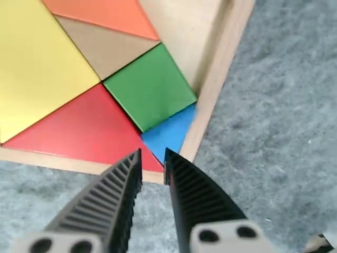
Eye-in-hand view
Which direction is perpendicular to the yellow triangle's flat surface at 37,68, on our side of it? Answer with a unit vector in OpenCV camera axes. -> x=0.04, y=0.48, z=-0.88
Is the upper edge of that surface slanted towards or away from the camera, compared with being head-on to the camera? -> Towards the camera
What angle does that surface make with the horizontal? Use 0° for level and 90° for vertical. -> 2°
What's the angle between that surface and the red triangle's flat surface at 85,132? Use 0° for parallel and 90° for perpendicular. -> 0°
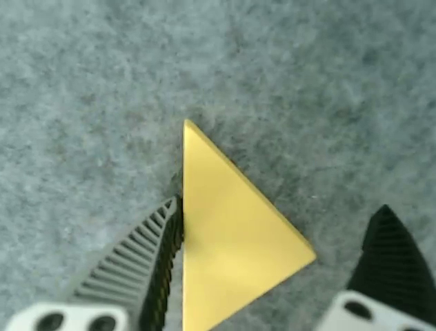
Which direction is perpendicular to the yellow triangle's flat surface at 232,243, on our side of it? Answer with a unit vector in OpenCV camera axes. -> x=-0.02, y=0.35, z=-0.94
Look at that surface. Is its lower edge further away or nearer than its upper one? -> Further away
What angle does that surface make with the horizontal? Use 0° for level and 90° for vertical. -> 6°
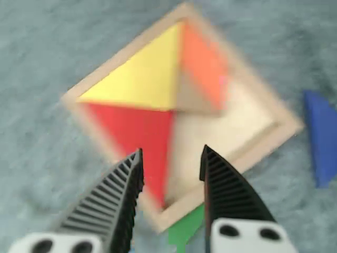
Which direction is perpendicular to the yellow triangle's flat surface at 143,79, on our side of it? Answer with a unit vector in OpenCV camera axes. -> x=-0.08, y=-0.15, z=-0.99
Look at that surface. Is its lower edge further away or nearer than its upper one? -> Nearer
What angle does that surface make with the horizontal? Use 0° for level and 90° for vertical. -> 2°
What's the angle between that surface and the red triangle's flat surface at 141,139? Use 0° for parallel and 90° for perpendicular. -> 2°
